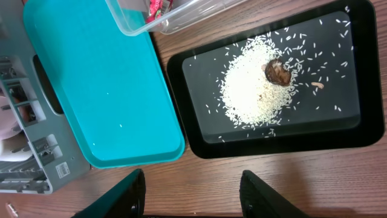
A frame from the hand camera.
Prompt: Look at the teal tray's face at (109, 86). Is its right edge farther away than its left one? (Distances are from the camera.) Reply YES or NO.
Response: NO

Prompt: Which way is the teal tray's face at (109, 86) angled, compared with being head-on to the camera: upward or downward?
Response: Downward

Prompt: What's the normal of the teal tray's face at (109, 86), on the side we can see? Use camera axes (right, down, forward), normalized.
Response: [-0.34, 0.30, -0.89]

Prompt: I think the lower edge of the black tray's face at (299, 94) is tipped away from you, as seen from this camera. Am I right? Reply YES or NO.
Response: YES

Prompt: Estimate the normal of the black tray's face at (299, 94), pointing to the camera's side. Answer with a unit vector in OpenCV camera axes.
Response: [-0.35, 0.30, -0.89]

